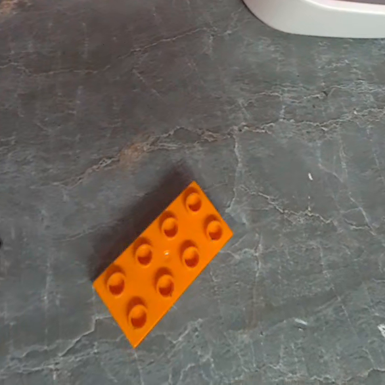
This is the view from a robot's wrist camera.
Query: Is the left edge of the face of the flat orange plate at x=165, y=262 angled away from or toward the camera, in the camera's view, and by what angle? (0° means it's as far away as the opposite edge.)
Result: 8° toward
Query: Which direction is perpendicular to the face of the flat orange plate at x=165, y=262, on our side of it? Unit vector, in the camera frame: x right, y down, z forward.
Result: x=0.19, y=-0.14, z=-0.97
